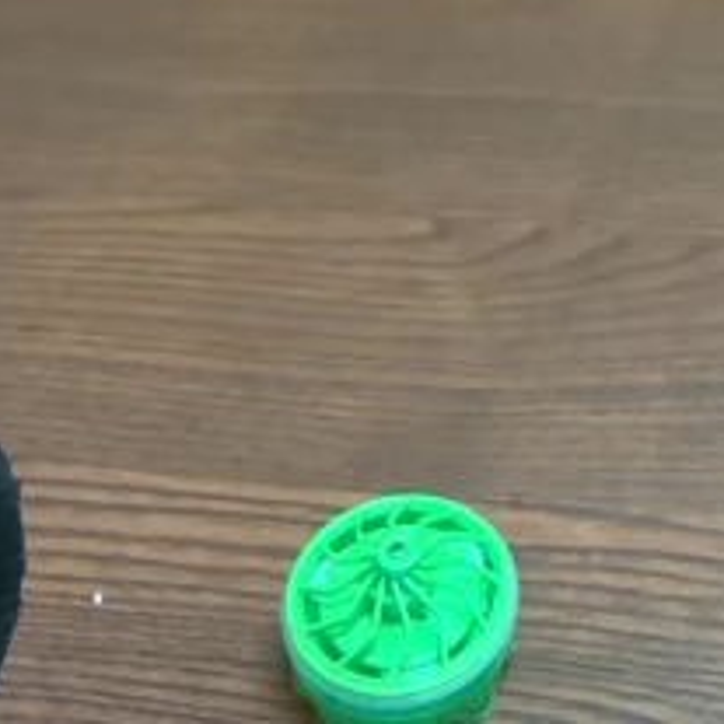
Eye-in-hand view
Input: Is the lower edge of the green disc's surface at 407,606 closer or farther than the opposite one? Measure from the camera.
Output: closer
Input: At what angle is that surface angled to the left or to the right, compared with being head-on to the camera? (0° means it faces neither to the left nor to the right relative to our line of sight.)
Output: 4 degrees to the left
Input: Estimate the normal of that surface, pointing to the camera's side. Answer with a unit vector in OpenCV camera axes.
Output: x=-0.07, y=-0.70, z=-0.71
